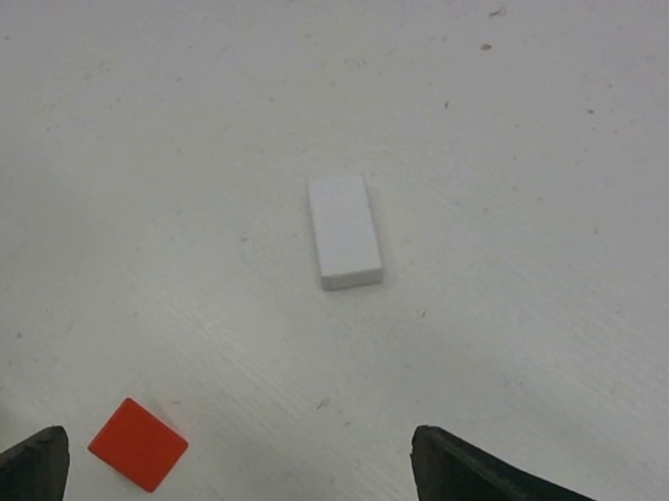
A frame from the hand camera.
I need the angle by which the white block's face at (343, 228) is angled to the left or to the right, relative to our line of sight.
left by 3 degrees

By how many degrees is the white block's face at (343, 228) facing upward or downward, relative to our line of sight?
up by 39 degrees

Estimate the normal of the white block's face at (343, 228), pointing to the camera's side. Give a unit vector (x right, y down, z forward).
[-0.05, -0.60, -0.80]

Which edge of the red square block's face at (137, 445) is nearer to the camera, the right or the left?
left

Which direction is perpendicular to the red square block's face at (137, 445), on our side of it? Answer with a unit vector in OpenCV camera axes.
[0.53, -0.12, -0.84]

